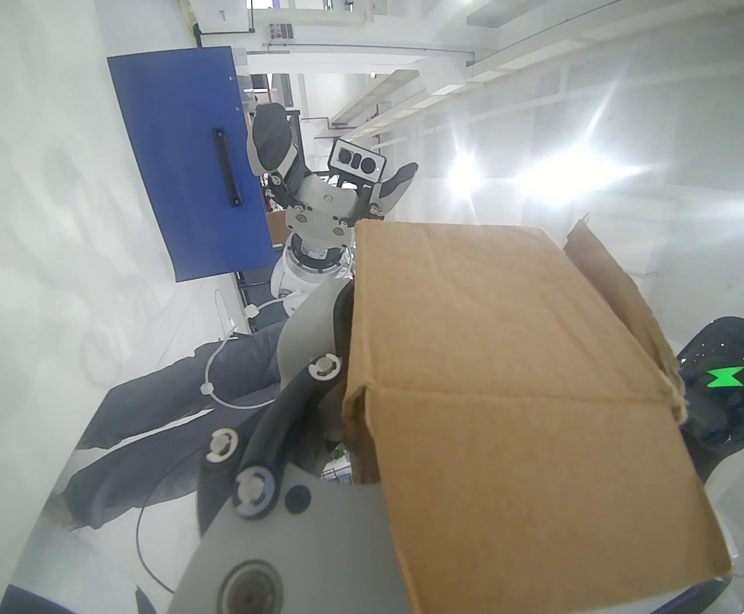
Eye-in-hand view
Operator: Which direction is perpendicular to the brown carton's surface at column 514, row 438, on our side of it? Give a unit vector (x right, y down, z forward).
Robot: (0.02, -0.68, -0.73)
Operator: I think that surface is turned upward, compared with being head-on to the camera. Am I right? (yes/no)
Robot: yes
